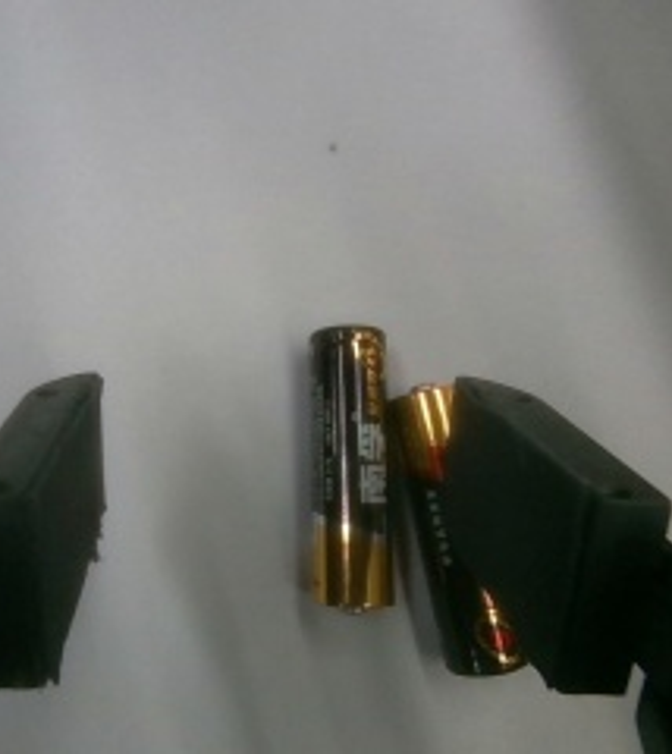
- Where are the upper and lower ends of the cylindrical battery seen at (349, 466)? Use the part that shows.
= (347, 327) and (350, 611)
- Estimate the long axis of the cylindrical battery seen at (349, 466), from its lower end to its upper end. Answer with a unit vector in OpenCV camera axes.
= [-0.01, -0.97, 0.23]
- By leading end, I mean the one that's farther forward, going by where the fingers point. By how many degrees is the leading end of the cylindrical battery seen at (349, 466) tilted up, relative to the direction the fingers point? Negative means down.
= 59
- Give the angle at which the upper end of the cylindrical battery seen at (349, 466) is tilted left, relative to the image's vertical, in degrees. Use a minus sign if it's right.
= 1
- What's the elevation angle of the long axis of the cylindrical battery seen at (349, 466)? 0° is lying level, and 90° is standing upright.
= 2°
